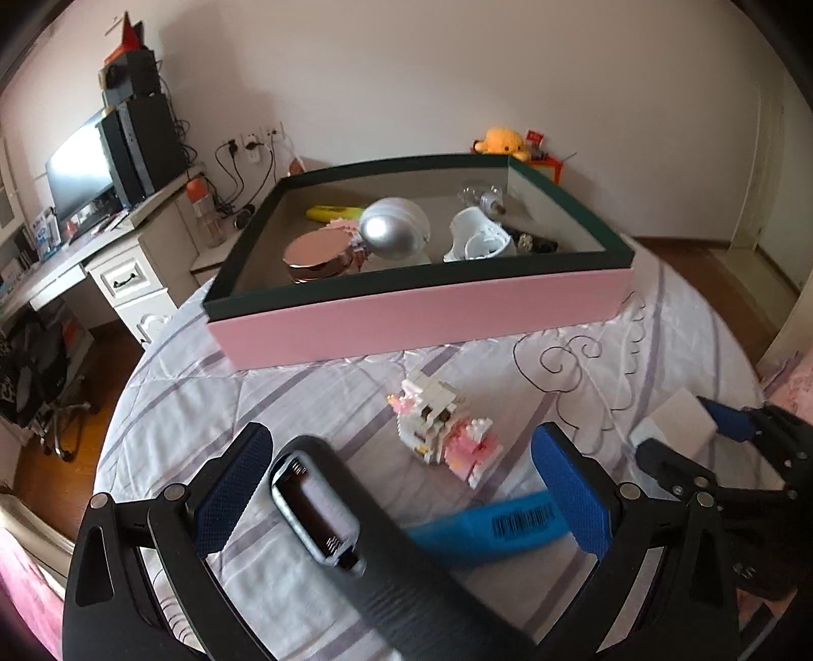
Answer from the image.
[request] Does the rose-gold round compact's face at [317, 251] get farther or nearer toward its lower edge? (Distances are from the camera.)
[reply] nearer
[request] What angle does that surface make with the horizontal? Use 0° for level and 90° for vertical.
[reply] 3 degrees
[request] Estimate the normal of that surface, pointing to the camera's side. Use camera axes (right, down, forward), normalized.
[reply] x=-0.02, y=-0.69, z=-0.72
